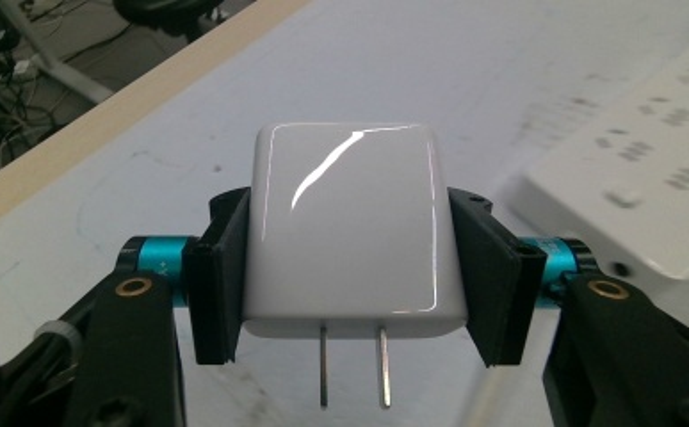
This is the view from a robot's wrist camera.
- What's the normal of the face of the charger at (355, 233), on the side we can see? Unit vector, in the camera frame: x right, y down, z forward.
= [0.03, -0.44, -0.90]
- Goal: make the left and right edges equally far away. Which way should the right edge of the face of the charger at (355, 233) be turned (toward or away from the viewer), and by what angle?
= turn it toward the viewer by 3 degrees
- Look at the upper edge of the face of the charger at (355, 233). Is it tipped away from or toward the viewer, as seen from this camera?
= away
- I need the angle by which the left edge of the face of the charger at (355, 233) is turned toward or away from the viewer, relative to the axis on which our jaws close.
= away by 3 degrees
